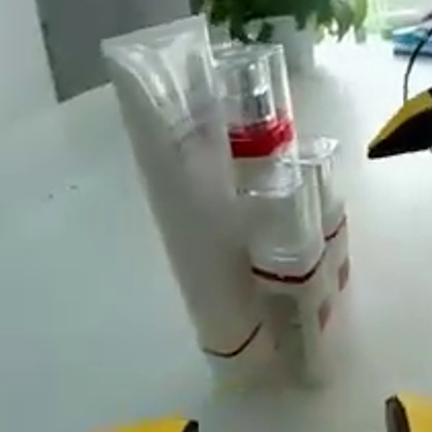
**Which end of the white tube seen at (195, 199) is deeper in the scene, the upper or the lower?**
lower

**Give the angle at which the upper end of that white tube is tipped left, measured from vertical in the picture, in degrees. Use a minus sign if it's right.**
15

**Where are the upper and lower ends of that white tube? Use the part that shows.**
(155, 26) and (244, 370)

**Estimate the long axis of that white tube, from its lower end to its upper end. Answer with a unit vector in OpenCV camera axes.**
x=-0.22, y=-0.87, z=-0.43

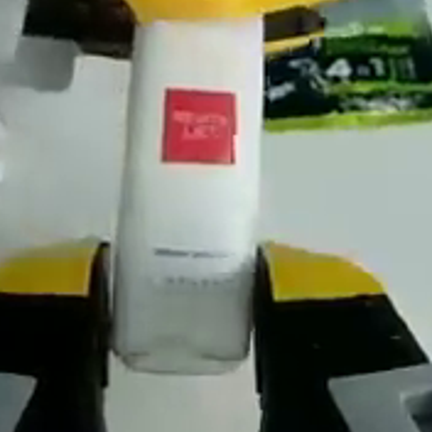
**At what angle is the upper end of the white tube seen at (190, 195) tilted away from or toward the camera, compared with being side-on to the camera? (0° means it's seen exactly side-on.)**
7 deg toward

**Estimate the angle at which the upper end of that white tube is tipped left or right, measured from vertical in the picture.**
4 deg right

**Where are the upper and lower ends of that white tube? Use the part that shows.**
(201, 13) and (178, 373)

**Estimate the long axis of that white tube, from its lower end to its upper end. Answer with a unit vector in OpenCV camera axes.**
x=0.06, y=-0.99, z=-0.14

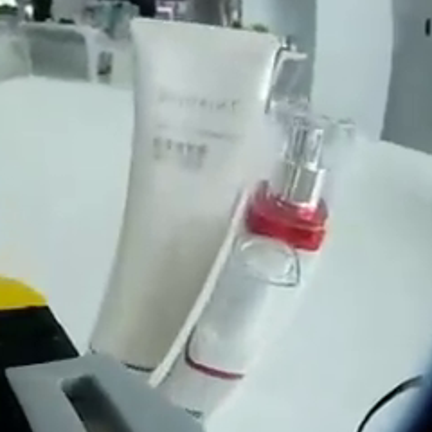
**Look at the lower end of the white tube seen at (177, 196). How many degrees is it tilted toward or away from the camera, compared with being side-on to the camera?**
22 deg away

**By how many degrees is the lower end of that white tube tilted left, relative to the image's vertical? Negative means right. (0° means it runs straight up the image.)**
10

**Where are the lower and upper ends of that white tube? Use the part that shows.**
(125, 367) and (188, 18)

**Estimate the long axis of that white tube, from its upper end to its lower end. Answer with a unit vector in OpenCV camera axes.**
x=-0.19, y=0.92, z=0.35

